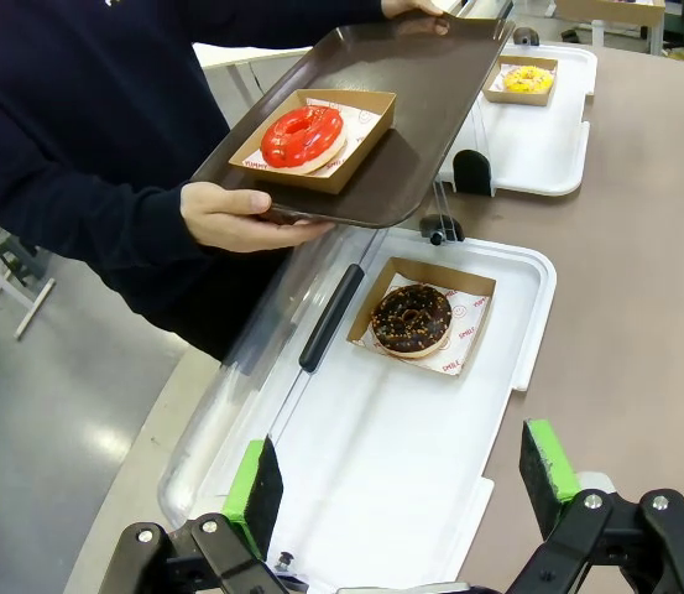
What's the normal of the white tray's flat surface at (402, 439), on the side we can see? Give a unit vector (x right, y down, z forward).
(-0.33, -0.54, -0.78)
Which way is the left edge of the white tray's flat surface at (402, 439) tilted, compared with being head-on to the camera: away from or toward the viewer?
away
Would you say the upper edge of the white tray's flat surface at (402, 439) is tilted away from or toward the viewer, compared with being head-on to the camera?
away
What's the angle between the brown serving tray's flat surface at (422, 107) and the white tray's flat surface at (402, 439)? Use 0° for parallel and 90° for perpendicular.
3 degrees
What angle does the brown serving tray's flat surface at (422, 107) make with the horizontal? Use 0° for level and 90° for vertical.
3 degrees
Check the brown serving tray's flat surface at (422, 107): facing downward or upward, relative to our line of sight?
up
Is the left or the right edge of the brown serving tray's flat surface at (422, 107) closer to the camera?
right
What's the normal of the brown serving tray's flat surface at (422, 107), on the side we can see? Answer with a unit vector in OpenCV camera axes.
(-0.33, -0.49, -0.81)
